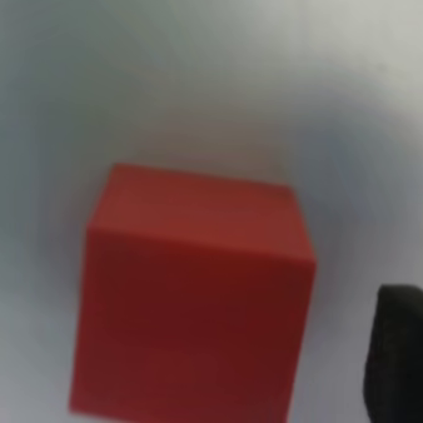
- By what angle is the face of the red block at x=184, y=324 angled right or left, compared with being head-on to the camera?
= 9° left
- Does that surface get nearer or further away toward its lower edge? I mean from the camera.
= further away
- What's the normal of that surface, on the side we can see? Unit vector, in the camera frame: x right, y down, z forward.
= x=-0.10, y=0.36, z=-0.93
